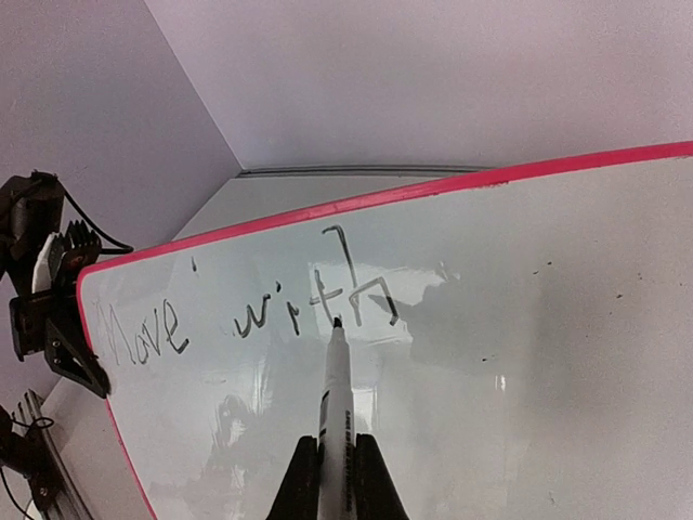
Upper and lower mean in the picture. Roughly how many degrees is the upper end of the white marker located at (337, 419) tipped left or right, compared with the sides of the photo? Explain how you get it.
Ends: upper (340, 319); lower (334, 519)
Result: 2° right
